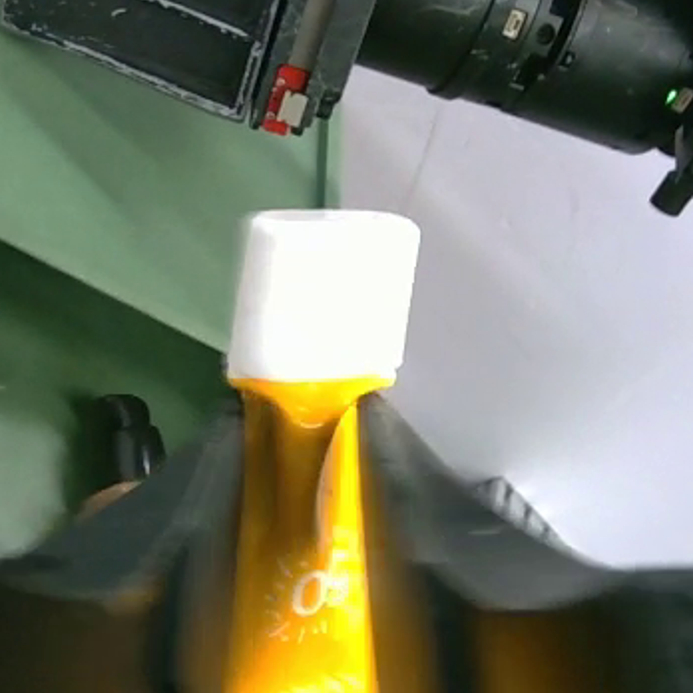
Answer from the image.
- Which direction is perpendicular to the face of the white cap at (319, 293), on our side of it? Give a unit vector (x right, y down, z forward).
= (0.19, 0.04, -0.98)
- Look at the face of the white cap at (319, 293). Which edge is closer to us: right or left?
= Left.
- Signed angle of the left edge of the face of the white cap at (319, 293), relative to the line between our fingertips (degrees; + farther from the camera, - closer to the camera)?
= -8
